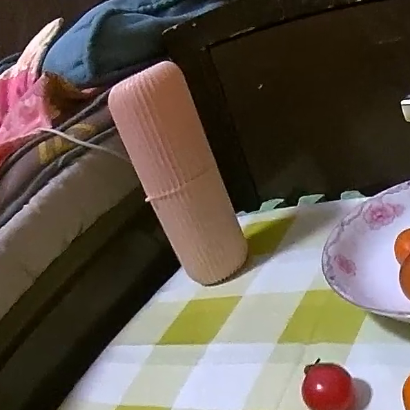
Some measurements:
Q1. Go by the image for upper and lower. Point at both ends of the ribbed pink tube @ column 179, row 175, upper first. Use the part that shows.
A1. column 143, row 70 and column 220, row 281

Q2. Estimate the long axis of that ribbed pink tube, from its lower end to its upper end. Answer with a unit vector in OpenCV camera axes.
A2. (-0.36, -0.88, -0.32)

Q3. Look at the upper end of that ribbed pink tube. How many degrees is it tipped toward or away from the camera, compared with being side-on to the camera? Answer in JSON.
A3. {"direction": "toward", "degrees": 15}

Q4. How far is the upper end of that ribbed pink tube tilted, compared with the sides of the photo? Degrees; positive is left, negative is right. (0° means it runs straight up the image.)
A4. 20

